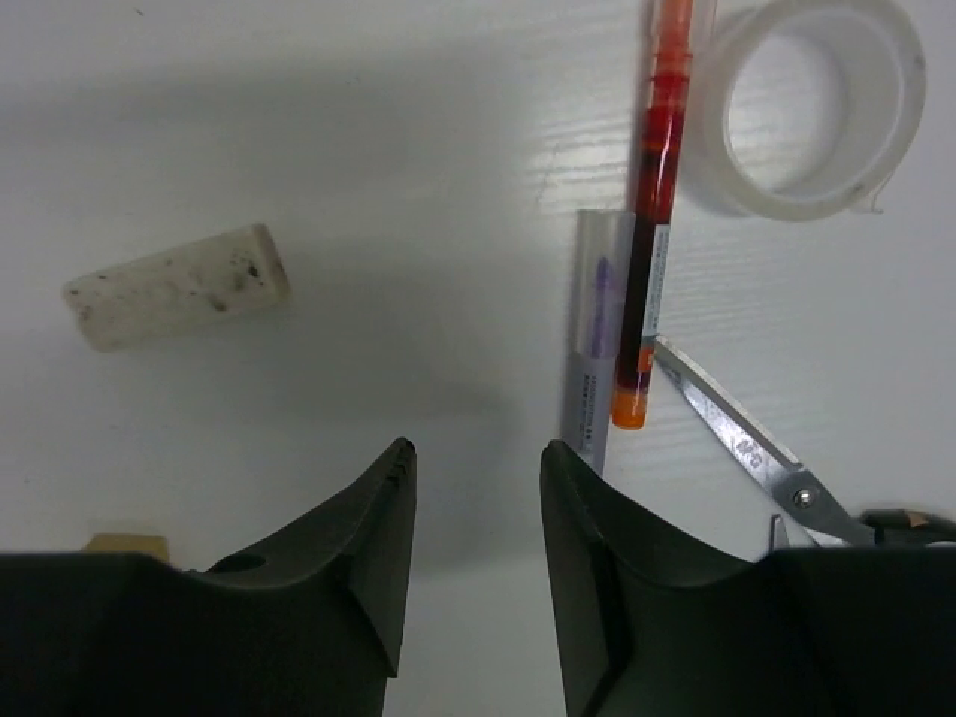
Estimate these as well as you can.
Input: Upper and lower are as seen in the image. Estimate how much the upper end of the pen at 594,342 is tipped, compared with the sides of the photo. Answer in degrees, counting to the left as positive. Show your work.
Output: Ends: upper 608,210; lower 580,472
Result: -6
